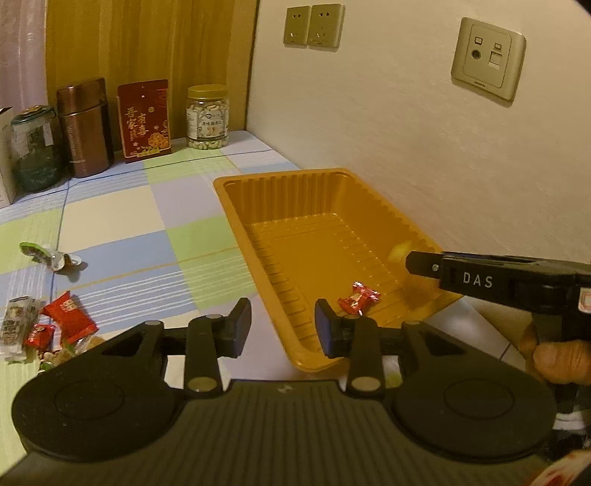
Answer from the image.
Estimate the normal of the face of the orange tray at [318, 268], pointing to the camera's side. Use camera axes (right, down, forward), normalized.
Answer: (0.13, -0.77, -0.63)
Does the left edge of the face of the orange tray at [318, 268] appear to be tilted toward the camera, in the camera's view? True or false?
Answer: true
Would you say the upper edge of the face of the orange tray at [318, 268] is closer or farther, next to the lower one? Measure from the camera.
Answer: farther
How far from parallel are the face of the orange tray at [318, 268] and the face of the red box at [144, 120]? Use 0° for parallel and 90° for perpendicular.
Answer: 90°
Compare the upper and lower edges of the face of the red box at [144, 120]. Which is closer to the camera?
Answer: the upper edge
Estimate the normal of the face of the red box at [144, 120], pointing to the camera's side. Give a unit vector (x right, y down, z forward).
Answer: (0.57, 0.58, -0.59)
